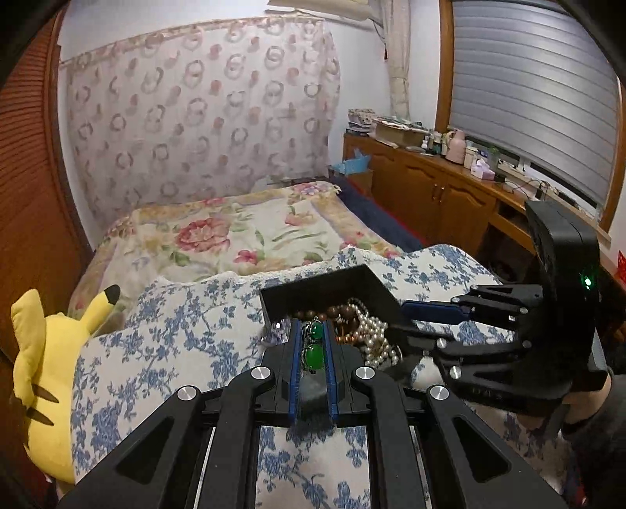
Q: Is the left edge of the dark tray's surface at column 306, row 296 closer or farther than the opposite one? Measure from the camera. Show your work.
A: Normal (right, down, forward): x=0.38, y=0.38, z=-0.85
Result: Closer
